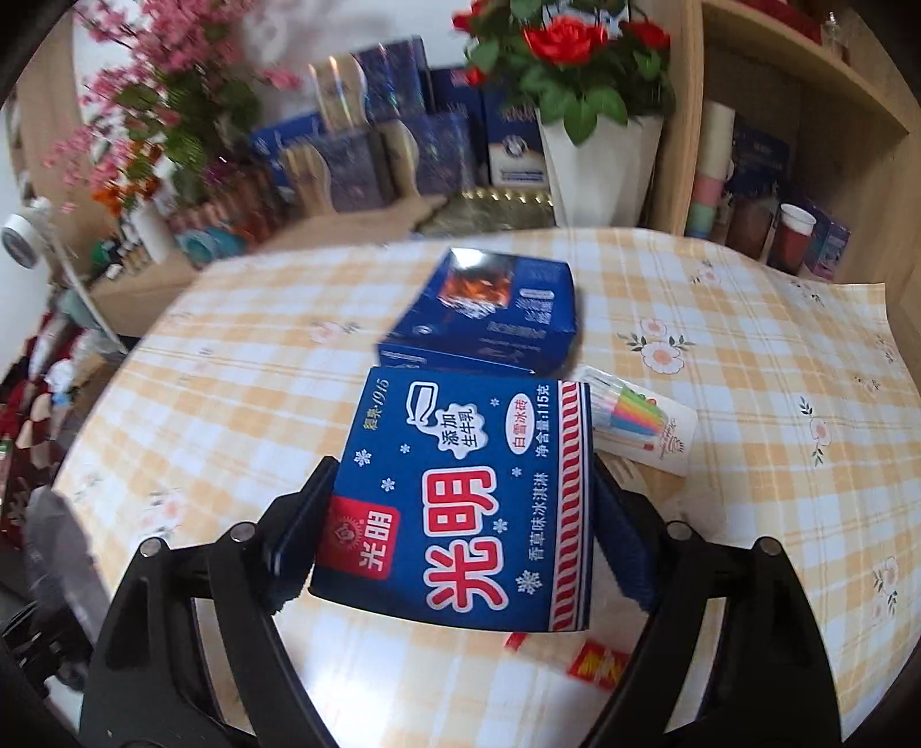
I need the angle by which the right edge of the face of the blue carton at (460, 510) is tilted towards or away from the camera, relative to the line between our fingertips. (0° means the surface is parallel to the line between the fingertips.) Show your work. Normal (right, down, forward): x=-0.08, y=-0.54, z=-0.84
Line between the fingertips: x=1.00, y=0.00, z=0.00
Result: 4 degrees towards.
